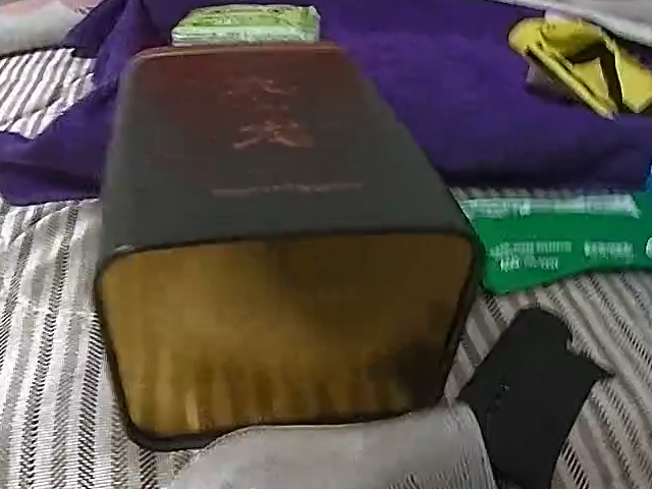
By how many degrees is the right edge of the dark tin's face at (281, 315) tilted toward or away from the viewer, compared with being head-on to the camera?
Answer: 12° away.
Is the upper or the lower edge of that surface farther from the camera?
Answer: Lower.
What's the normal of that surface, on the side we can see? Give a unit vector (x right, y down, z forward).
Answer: x=0.20, y=0.58, z=-0.79
